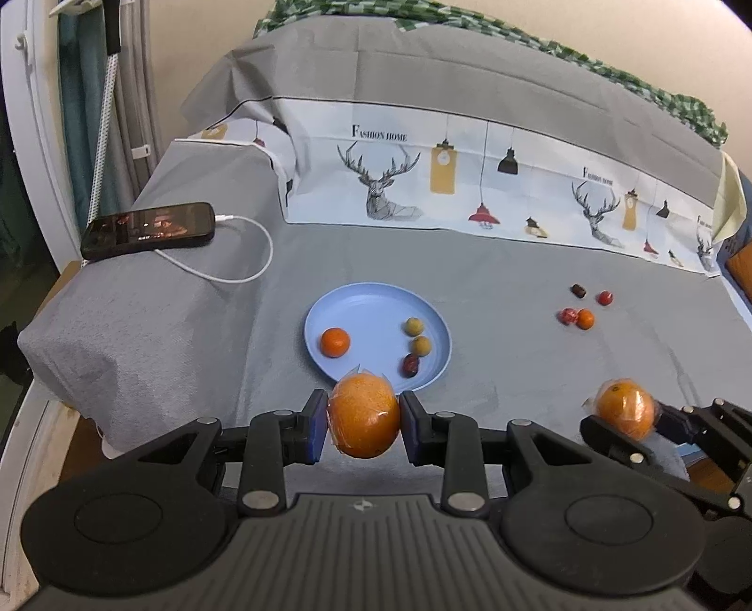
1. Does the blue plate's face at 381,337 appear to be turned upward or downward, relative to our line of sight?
up
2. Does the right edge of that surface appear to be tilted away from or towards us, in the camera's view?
away
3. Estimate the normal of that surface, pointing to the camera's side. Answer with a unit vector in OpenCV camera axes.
x=0.12, y=-0.68, z=-0.72
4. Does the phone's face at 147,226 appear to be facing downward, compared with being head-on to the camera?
no
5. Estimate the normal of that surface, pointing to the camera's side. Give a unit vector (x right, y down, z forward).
x=0.26, y=-0.68, z=-0.68
